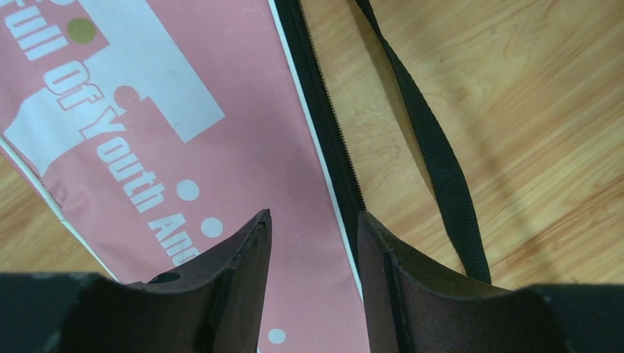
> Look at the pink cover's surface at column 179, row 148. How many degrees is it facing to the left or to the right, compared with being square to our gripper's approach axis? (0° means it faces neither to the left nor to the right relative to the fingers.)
8° right
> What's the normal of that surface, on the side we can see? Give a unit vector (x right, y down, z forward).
x=0.09, y=0.21, z=-0.97
